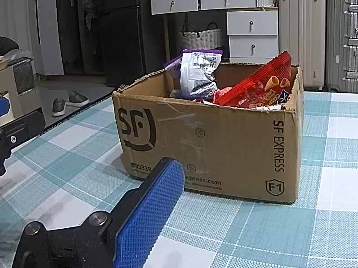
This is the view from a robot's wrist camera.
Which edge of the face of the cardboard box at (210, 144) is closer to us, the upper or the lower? Upper
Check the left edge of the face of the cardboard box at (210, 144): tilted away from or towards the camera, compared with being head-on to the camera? Away
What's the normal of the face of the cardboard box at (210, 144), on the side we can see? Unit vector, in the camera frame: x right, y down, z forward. x=-0.49, y=0.44, z=-0.75
